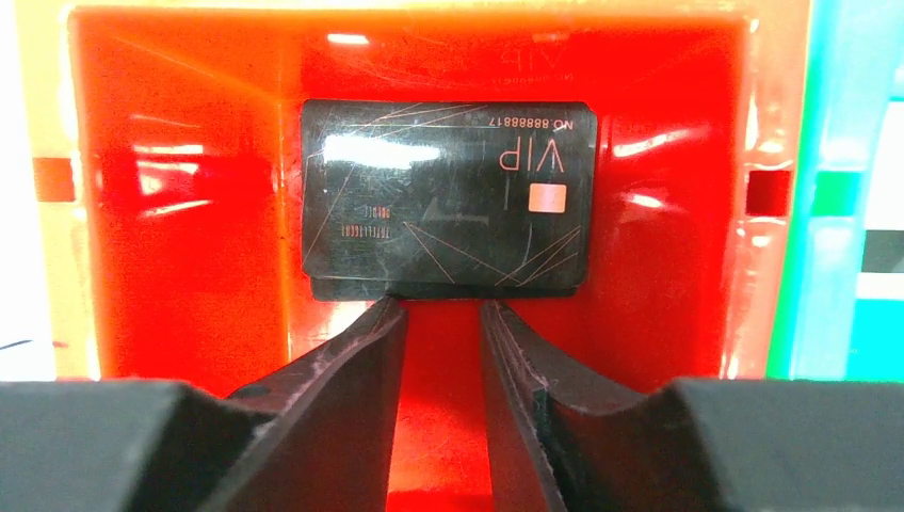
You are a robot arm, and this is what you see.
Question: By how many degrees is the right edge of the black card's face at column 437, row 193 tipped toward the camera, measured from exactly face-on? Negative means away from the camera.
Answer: 3

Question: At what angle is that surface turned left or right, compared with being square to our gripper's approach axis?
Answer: Left by 2°

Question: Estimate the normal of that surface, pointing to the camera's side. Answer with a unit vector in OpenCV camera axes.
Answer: [-0.02, 0.19, -0.98]

